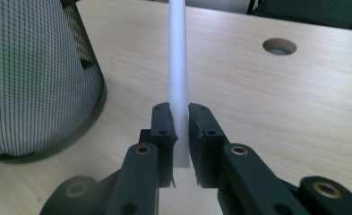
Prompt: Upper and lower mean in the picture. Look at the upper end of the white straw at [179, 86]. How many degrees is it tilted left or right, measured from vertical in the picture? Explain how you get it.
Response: Ends: upper [175, 0]; lower [183, 167]
Result: left by 3°

